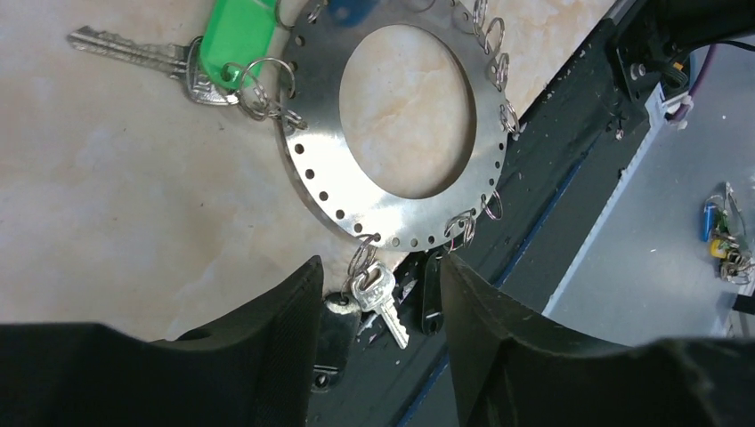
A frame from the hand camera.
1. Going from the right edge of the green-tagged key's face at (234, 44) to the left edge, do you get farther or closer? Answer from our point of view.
closer
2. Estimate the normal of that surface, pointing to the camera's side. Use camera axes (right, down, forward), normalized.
x=0.61, y=0.15, z=-0.78
